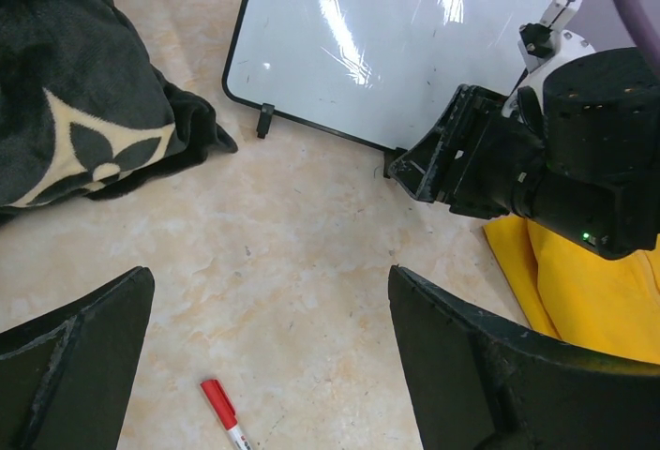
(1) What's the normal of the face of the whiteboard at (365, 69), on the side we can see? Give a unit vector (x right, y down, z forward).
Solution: [0.09, 0.45, -0.89]
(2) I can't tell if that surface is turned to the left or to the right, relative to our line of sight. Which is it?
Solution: Right
